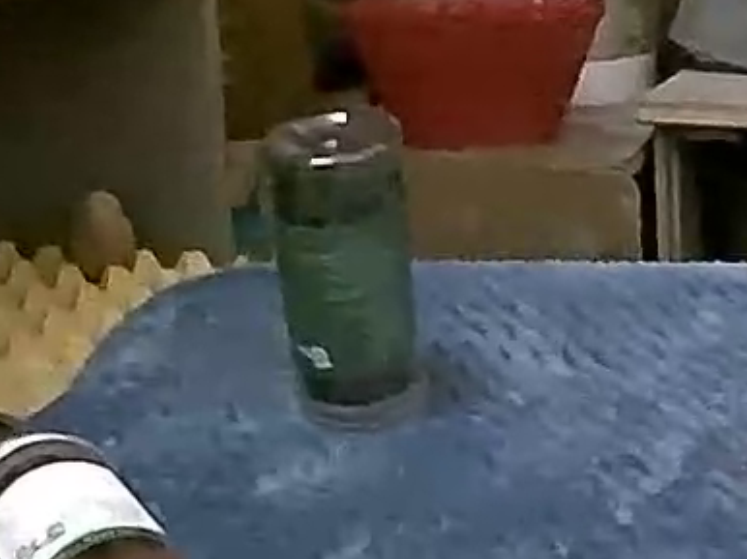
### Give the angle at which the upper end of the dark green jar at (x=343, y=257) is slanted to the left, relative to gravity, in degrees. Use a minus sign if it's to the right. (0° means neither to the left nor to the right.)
2

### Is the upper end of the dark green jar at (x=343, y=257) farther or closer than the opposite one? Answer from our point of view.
Closer.

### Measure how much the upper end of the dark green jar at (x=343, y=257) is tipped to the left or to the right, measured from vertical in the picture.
Left by 7 degrees.

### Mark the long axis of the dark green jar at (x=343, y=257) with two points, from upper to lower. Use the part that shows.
(x=325, y=106) and (x=363, y=408)

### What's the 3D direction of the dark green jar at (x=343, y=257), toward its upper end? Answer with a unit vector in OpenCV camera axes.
x=-0.11, y=-0.91, z=-0.40

